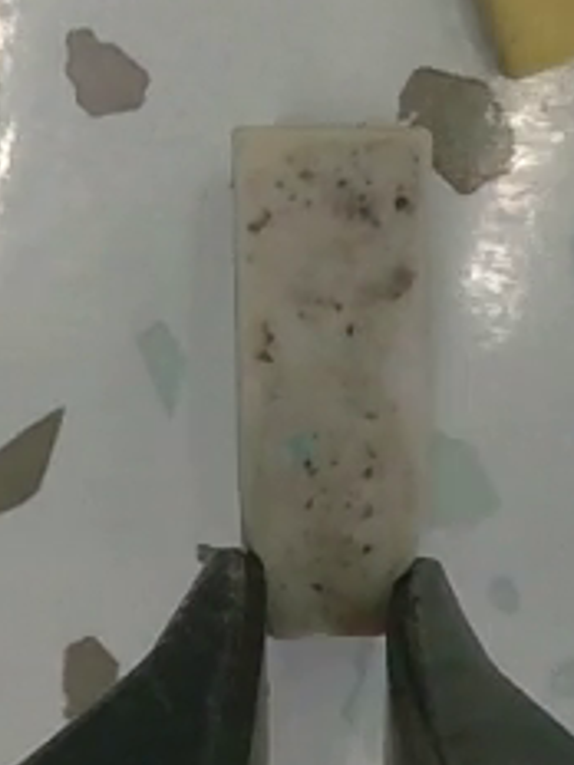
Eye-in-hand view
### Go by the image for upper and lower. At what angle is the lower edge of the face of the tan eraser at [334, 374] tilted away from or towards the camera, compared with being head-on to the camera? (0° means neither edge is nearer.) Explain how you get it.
Normal (right, down, forward): (-0.07, -0.06, -1.00)
Result: 4° towards.

